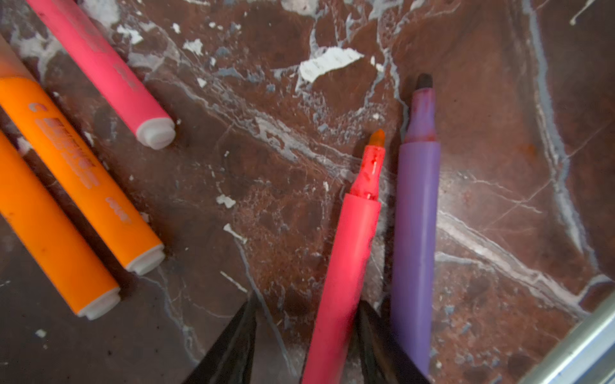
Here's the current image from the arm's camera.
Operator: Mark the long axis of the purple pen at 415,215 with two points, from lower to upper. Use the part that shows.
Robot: 407,368 and 423,73
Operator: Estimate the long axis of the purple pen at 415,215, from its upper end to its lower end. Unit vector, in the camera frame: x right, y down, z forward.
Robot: [-0.04, 1.00, 0.05]
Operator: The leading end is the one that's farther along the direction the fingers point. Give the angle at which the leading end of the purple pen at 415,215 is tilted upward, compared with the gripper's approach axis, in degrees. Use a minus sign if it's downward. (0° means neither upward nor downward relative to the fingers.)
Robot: 66
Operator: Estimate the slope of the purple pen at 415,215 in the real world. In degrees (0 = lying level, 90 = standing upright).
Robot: 0°
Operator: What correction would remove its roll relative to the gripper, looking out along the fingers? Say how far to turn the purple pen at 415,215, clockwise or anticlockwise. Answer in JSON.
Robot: {"turn": "anticlockwise", "degrees": 2}
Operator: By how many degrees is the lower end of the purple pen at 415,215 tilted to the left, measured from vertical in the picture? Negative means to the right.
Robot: 3
